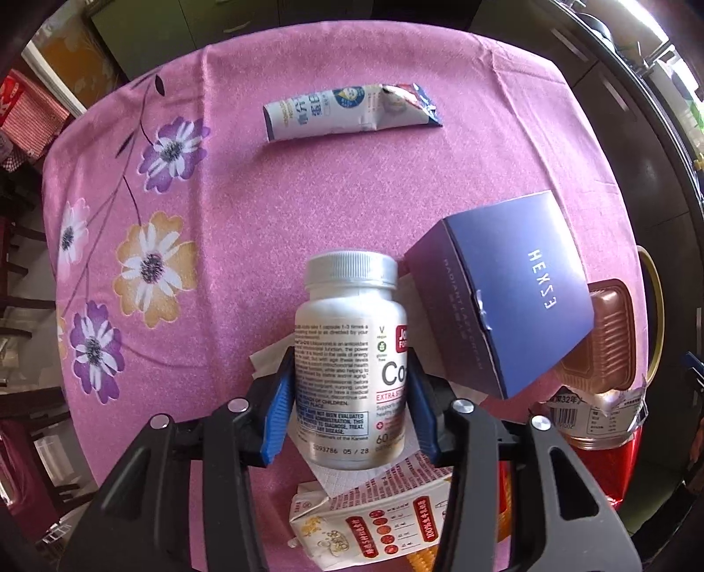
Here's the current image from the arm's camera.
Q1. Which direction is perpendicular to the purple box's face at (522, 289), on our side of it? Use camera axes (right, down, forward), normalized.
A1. x=0.09, y=-0.15, z=-0.99

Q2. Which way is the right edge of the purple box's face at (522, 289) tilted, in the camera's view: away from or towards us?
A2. Away.

